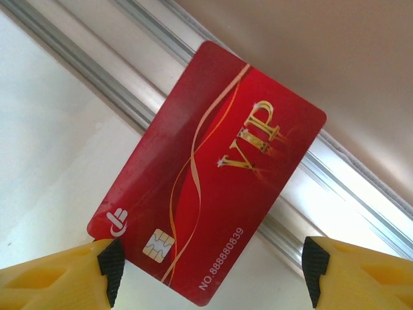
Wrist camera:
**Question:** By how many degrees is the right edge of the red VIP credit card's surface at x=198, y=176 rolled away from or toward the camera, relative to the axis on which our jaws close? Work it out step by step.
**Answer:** Normal (right, down, forward): x=-0.05, y=0.05, z=-1.00
Line between the fingertips: x=1.00, y=-0.02, z=-0.01
Result: toward by 2 deg

